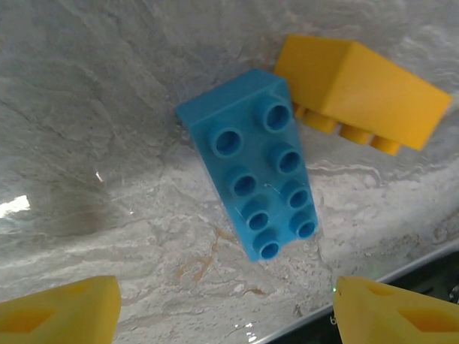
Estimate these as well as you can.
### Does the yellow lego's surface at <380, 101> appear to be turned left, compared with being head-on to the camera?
No

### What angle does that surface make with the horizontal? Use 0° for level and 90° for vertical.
1 degree

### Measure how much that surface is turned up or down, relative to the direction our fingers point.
Down by 5 degrees

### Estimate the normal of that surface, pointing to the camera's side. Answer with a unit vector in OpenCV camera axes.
[0.34, 0.45, -0.83]

